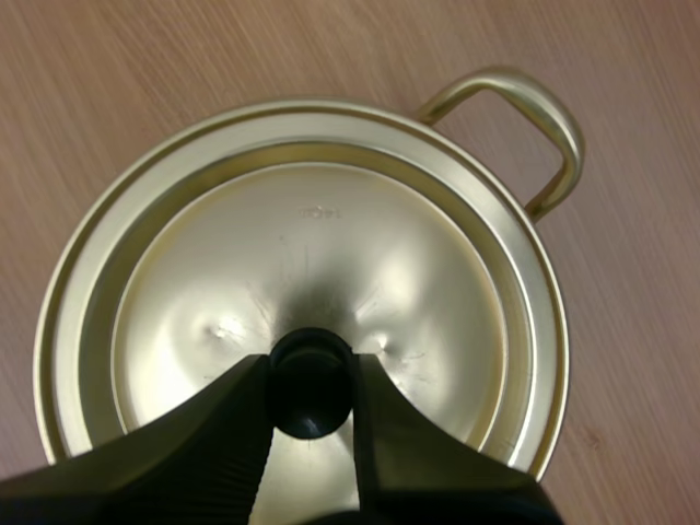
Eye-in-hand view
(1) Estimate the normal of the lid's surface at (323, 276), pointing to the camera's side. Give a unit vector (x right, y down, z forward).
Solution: x=0.04, y=0.06, z=-1.00
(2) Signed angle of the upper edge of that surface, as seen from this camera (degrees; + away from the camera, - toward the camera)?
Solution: -5
